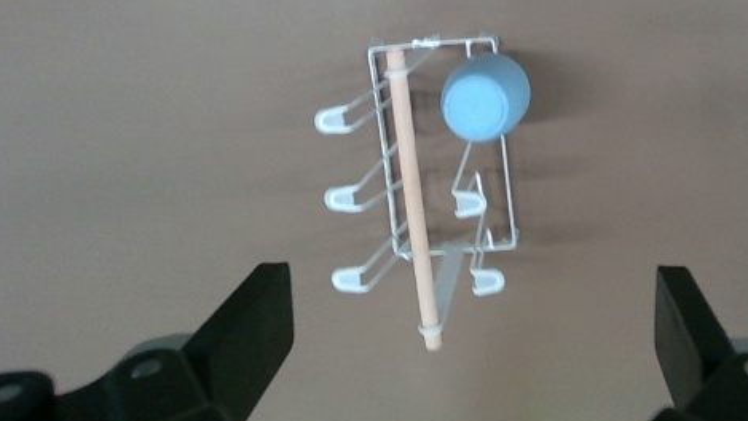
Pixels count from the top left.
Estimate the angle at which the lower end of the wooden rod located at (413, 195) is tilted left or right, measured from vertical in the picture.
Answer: right by 7 degrees
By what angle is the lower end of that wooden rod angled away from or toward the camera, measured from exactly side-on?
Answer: away by 20 degrees
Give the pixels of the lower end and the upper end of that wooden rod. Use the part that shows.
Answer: (433, 350) and (394, 51)
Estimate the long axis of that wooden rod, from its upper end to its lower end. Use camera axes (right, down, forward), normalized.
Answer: x=0.15, y=0.93, z=0.33
